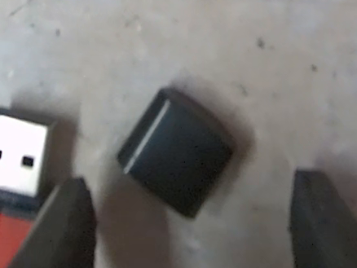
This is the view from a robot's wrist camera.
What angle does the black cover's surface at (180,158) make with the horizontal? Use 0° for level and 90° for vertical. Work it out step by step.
Normal (right, down, forward): (-0.05, 0.32, -0.95)
Up: (-0.08, 0.31, -0.95)
Result: 2 degrees
